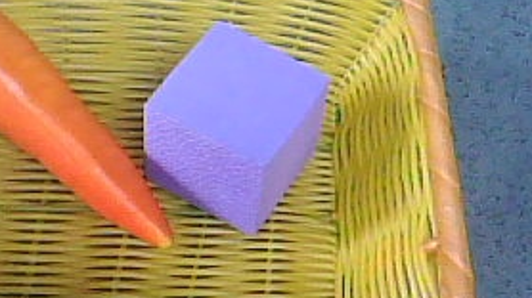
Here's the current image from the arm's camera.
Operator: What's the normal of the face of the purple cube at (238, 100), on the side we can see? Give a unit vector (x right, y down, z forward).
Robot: (0.12, -0.55, -0.83)
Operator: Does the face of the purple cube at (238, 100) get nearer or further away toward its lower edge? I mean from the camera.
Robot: Nearer.
